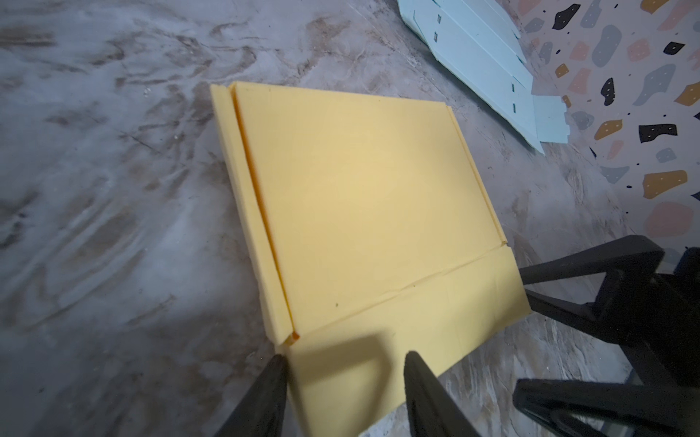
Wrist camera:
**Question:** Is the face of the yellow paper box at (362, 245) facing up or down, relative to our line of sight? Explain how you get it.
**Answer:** Normal (right, down, forward): x=0.46, y=-0.32, z=-0.83
Result: Up

